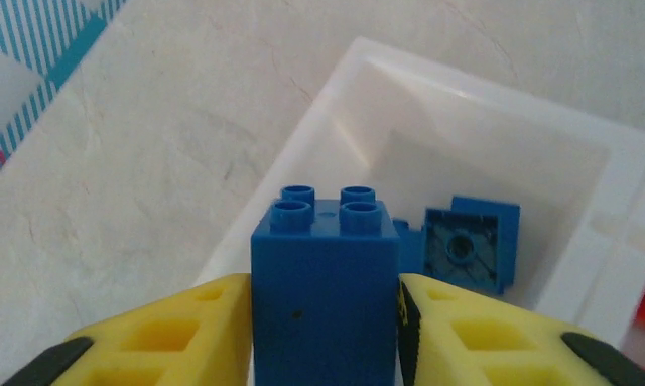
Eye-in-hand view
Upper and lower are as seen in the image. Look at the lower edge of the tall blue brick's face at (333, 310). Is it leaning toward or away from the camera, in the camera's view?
Away from the camera

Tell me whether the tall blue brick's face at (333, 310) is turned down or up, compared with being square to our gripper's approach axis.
Up

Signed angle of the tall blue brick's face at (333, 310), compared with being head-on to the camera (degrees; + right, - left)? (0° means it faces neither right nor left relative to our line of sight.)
-1

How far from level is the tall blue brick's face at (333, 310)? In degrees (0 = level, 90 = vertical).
33 degrees

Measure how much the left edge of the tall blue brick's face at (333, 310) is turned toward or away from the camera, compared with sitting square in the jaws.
3 degrees away from the camera

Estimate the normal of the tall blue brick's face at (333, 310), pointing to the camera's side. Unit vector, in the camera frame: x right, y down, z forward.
[-0.04, 0.22, -0.97]

